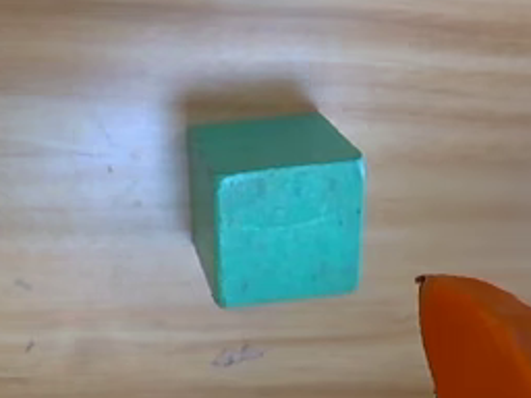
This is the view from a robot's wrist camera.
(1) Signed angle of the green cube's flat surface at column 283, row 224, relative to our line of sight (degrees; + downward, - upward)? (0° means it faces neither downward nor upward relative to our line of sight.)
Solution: 25
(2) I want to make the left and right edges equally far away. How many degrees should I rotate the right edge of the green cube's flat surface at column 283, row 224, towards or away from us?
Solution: Turn it 15 deg towards us
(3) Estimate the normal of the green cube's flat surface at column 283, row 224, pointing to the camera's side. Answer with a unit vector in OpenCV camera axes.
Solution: [0.22, 0.38, -0.90]
